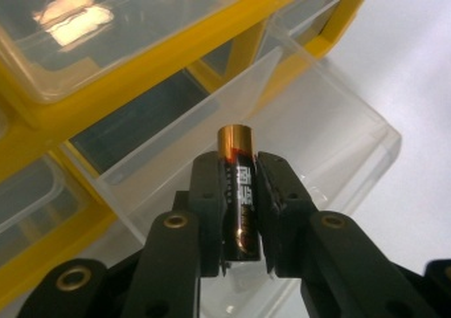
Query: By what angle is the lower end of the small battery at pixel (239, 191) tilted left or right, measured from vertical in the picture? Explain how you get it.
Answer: Ends: lower (243, 261); upper (235, 124)
Result: 3° right
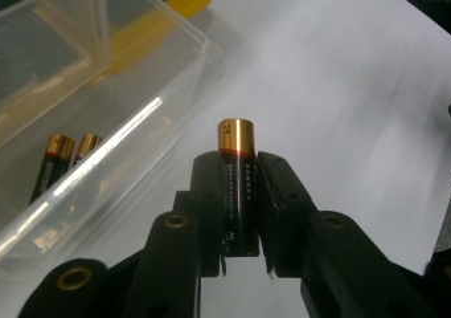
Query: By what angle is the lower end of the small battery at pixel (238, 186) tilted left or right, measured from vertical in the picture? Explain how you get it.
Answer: Ends: lower (242, 256); upper (235, 119)
Result: 3° right
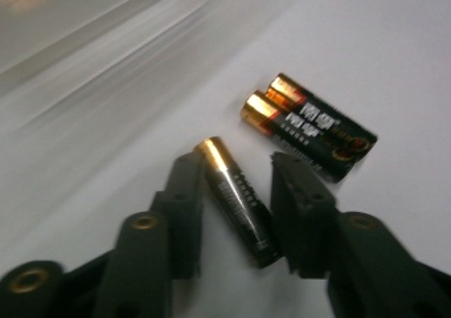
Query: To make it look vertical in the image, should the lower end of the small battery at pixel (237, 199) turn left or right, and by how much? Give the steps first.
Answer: Ends: lower (273, 262); upper (204, 140)
Result: turn it 29° left
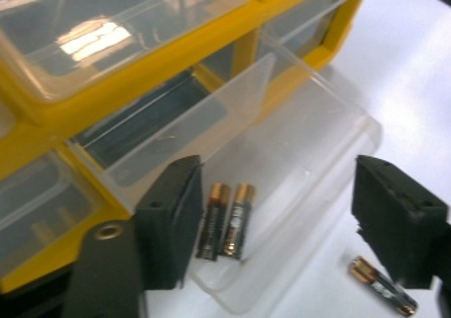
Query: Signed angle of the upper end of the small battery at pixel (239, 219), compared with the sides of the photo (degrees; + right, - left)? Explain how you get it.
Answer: Ends: upper (247, 184); lower (229, 257)
Result: 14
